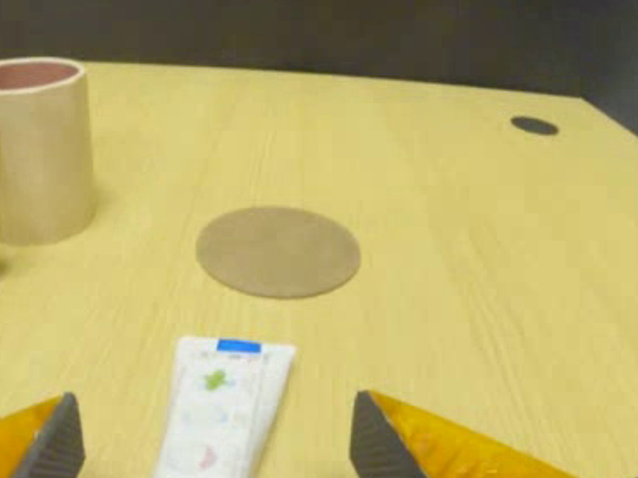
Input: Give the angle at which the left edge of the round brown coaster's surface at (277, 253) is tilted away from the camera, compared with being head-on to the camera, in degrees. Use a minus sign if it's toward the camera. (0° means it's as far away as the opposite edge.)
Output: -6
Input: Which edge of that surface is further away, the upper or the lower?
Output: the upper edge
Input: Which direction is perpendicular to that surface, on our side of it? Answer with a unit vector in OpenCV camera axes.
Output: x=0.09, y=-0.82, z=-0.56
